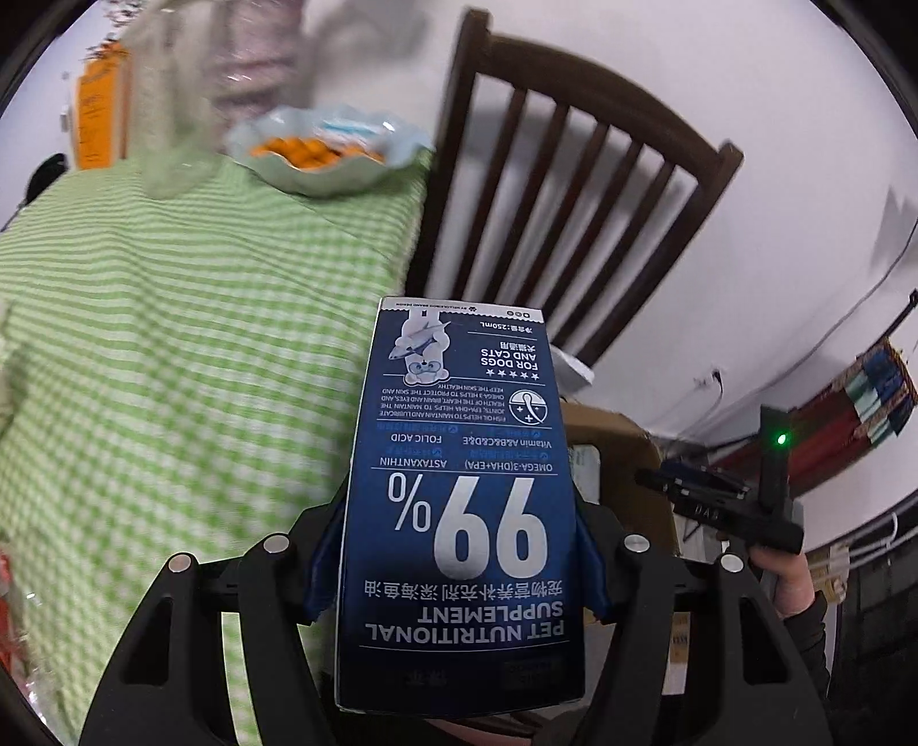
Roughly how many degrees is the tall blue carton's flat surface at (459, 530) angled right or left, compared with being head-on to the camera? 8° right
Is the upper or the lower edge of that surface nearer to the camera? The lower edge
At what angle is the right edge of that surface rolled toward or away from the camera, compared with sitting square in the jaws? 6° away from the camera
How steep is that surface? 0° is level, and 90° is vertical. 9°
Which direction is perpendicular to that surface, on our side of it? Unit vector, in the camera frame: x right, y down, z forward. (0.13, -0.57, -0.81)
